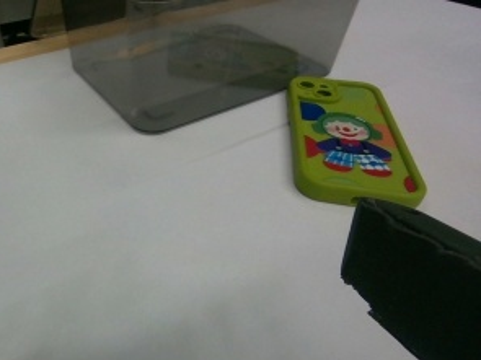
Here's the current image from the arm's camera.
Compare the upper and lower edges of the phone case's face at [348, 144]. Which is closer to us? the lower edge
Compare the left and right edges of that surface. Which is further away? the right edge
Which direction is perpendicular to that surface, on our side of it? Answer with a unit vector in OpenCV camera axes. x=0.18, y=-0.73, z=-0.65
